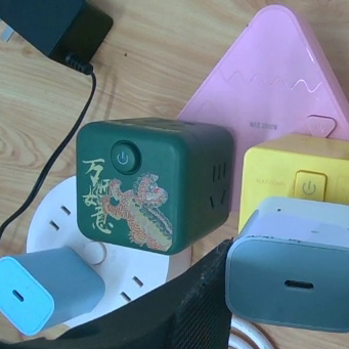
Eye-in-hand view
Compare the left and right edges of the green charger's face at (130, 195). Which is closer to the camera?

Right

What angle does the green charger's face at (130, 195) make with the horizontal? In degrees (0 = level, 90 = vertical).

12°

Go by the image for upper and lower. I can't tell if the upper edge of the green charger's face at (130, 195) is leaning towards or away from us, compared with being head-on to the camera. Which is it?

Towards

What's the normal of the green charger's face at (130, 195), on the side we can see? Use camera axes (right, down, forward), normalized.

x=-0.51, y=0.15, z=-0.85

